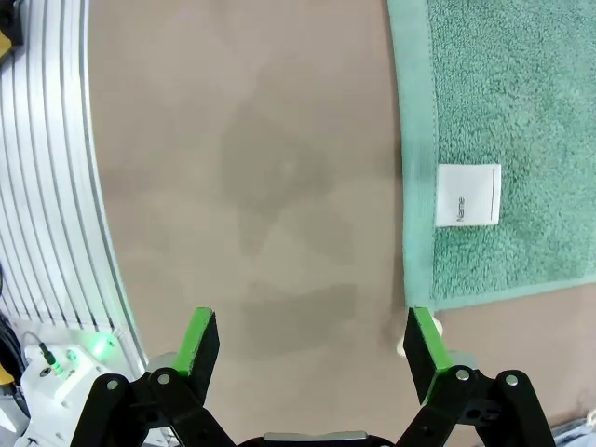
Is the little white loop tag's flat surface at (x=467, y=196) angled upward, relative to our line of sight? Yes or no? No.
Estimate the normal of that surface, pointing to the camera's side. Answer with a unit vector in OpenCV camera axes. x=-0.10, y=0.31, z=-0.95
